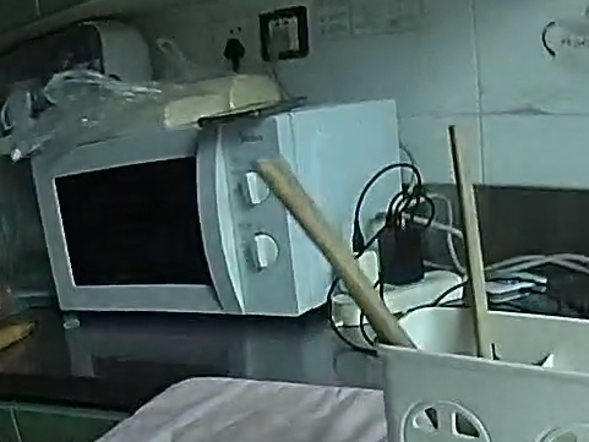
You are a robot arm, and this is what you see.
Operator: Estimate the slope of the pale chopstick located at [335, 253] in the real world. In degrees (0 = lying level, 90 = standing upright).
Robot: 62 degrees
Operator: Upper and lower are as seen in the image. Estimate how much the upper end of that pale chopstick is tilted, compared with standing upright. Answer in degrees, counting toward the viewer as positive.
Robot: 2
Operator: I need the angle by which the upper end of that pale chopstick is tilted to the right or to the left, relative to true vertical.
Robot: left by 28 degrees
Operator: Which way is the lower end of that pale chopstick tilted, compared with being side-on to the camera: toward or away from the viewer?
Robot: away
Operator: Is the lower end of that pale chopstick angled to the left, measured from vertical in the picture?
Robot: no
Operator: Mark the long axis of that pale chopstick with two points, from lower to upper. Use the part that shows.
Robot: [405, 352] and [264, 156]
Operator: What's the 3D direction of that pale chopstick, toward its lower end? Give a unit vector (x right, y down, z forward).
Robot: (0.58, 0.80, 0.14)
